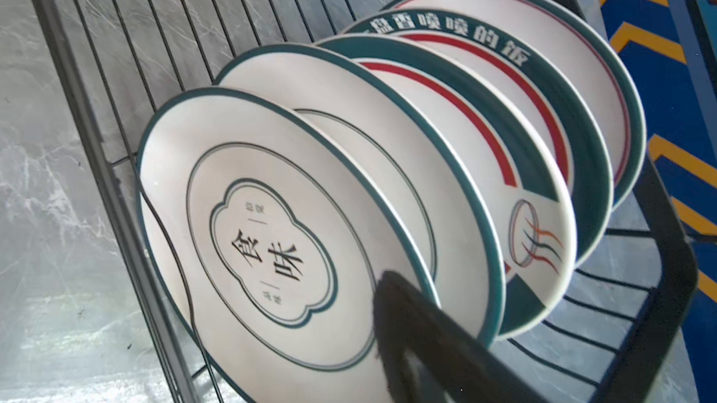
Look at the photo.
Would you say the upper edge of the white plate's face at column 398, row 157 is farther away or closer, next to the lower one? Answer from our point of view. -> closer
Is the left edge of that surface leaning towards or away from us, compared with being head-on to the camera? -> away from us
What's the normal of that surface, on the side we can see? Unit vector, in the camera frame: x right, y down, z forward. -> [-0.32, 0.45, -0.83]
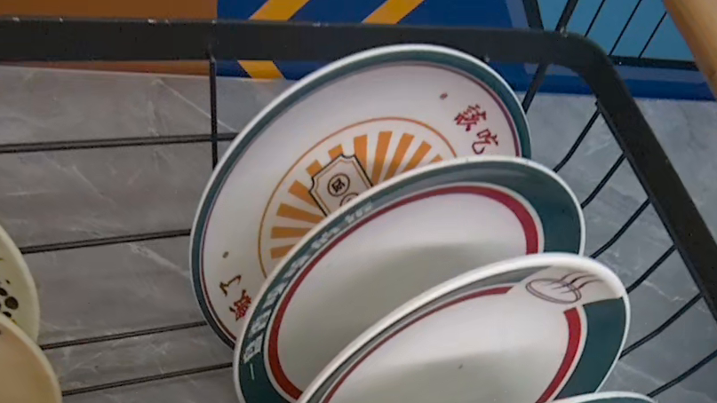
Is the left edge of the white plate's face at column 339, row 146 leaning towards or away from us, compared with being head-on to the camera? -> towards us
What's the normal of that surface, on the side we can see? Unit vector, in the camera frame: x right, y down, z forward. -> [0.33, 0.68, -0.65]
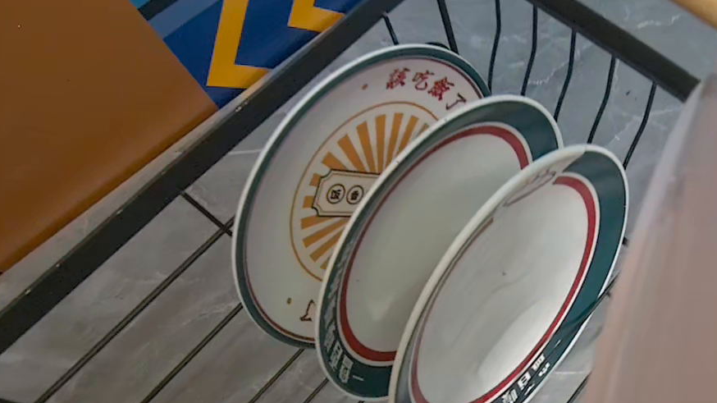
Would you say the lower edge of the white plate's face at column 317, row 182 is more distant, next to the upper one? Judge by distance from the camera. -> yes
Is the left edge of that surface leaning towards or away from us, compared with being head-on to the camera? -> towards us
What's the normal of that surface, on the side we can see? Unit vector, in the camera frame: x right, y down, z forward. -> [0.58, 0.47, -0.66]
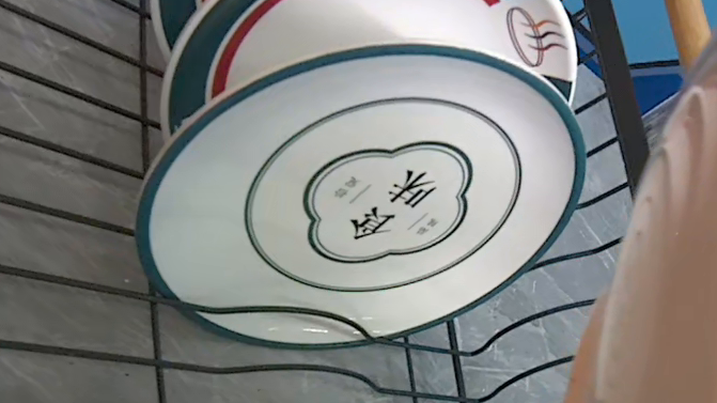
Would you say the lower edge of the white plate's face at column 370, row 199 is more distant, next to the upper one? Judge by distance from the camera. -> yes
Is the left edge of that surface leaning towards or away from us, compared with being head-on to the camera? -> towards us
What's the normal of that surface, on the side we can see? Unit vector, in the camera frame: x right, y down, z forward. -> [0.21, 0.76, -0.61]
